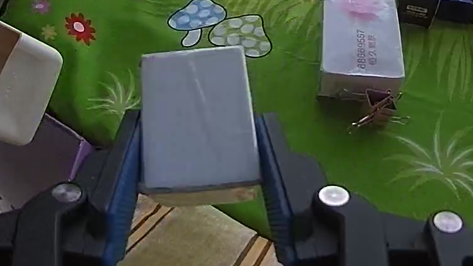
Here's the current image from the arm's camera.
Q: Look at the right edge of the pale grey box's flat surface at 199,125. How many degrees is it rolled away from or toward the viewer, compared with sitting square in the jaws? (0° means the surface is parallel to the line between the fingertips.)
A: toward the viewer by 6°
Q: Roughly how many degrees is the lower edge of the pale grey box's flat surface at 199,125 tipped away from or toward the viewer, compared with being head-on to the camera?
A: toward the viewer by 18°
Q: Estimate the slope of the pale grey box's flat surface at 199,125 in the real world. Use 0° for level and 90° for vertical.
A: 10°
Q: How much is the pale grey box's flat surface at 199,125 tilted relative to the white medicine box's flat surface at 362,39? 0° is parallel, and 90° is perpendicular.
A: 9°
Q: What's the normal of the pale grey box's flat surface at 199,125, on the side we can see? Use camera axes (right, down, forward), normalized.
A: (-0.03, -0.29, -0.96)
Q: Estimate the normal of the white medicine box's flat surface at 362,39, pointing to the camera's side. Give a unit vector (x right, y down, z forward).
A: (-0.09, -0.42, -0.90)
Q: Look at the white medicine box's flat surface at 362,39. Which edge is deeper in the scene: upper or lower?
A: the upper edge
